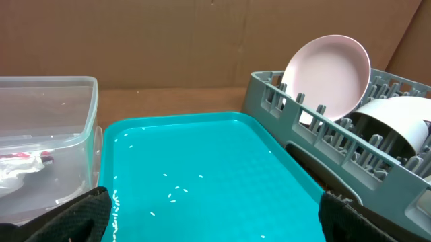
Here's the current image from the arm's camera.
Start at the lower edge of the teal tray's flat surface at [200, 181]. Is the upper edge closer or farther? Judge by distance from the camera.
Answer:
Farther.
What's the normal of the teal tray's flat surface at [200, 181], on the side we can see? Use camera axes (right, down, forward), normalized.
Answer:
(0.12, -0.85, -0.51)
